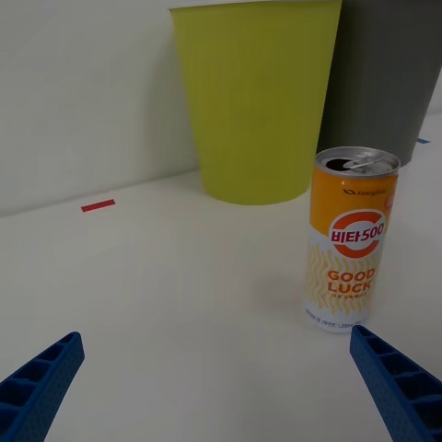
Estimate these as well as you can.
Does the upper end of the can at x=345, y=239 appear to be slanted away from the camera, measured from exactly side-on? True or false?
False
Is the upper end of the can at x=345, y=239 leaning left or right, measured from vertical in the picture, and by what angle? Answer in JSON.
{"direction": "right", "degrees": 8}
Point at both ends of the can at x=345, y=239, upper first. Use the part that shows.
x=357, y=146 and x=332, y=331
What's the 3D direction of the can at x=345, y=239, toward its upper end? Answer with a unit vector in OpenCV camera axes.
[-0.05, -0.89, -0.45]
